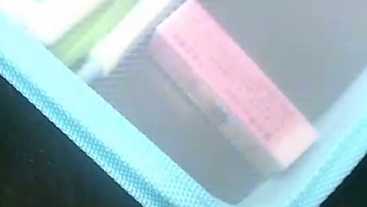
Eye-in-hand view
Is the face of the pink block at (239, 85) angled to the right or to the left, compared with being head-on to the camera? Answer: Right.
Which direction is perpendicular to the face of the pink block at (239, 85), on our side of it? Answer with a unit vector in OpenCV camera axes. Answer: [0.17, -0.29, -0.94]
